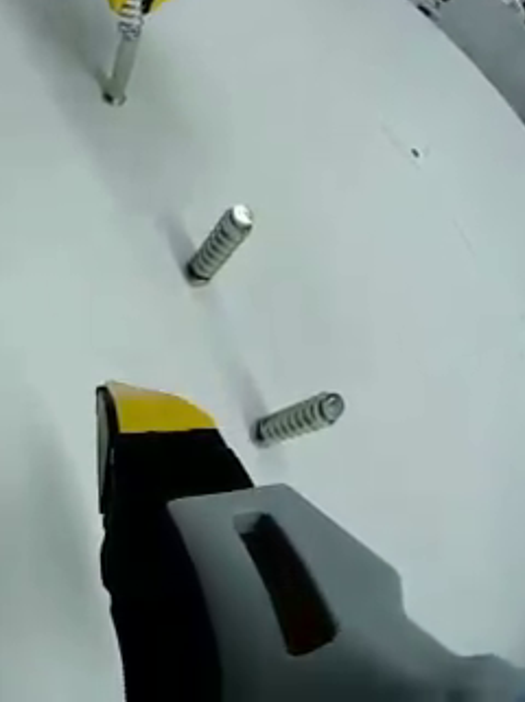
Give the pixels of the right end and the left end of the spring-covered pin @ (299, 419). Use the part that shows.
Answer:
(343, 401) and (254, 434)
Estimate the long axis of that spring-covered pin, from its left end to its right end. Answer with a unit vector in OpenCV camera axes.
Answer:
[0.54, -0.31, -0.78]
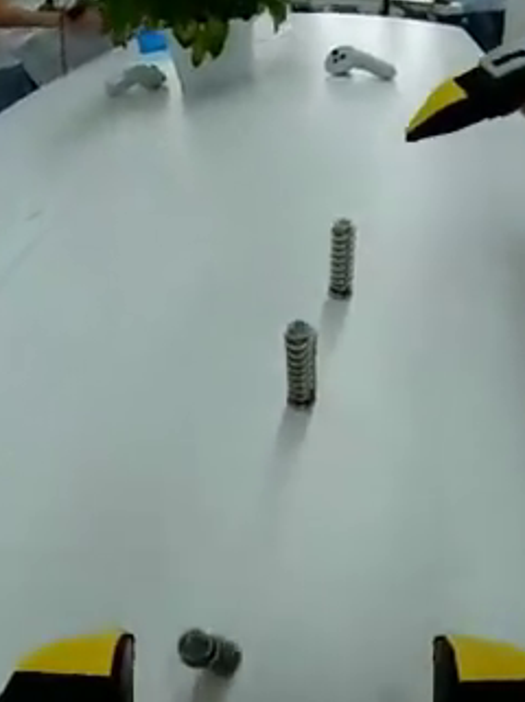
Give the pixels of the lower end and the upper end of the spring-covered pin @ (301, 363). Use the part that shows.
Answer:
(302, 405) and (299, 320)
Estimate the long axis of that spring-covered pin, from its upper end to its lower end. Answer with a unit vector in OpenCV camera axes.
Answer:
[0.08, 0.67, 0.73]
